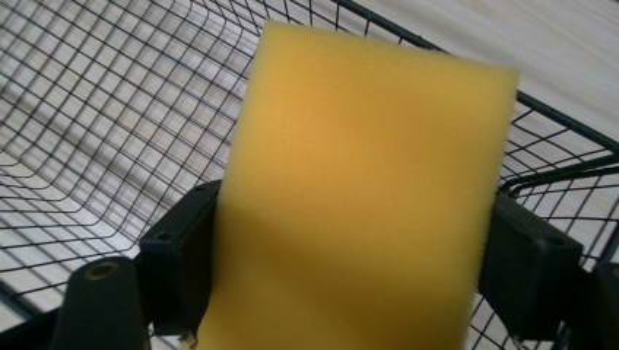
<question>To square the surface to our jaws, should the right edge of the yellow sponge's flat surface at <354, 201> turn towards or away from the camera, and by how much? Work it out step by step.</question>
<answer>Normal (right, down, forward): (-0.07, 0.02, -1.00)
Line between the fingertips: (1.00, 0.01, 0.01)
Result: turn it 5 deg away from the camera</answer>
